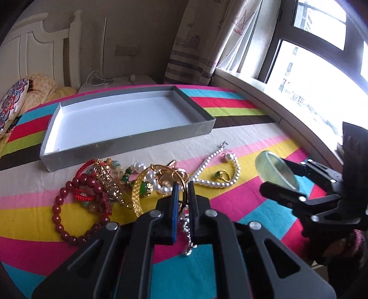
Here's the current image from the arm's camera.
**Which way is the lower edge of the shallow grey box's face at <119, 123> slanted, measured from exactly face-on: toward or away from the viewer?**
Toward the viewer

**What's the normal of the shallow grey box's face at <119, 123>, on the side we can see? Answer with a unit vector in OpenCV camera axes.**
x=0.22, y=-0.69, z=-0.69

